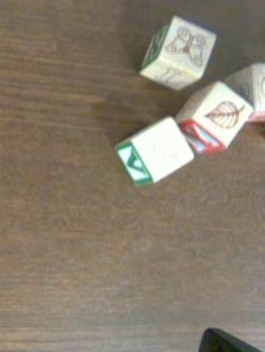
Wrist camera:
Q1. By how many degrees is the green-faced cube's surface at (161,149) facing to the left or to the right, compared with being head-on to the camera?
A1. to the right by 26°

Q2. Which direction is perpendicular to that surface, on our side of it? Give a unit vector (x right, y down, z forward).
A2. x=0.38, y=-0.10, z=-0.92

